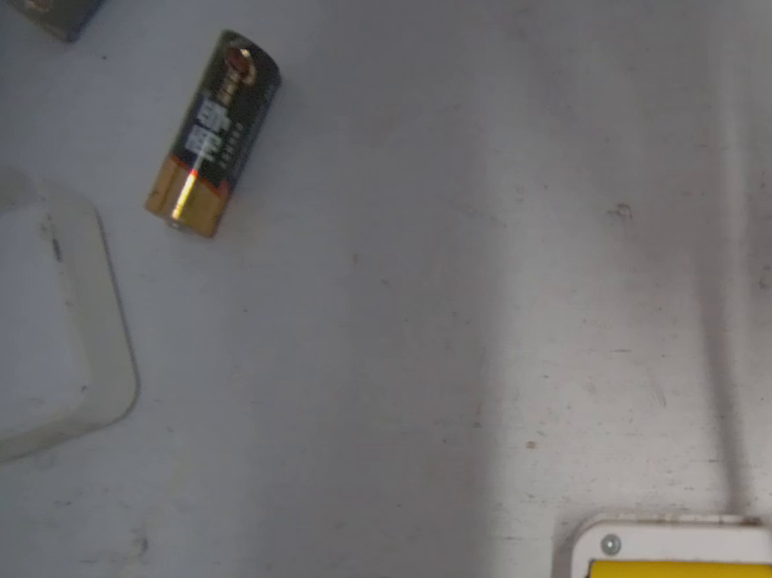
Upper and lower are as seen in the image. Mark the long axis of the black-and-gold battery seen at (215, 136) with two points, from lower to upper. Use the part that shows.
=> (174, 225) and (257, 44)
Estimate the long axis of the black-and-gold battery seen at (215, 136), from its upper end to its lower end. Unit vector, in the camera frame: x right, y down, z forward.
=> (-0.41, 0.91, -0.09)
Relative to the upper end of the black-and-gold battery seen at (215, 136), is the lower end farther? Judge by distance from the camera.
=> nope
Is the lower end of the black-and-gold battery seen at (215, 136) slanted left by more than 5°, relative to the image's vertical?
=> yep
